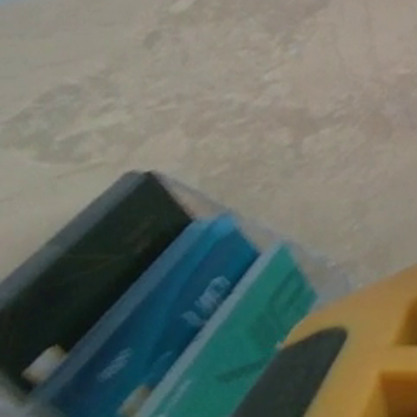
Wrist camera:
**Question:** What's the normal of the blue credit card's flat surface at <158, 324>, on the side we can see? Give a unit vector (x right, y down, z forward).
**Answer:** (0.51, -0.14, -0.85)

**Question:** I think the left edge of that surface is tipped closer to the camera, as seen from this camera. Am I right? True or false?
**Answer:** true

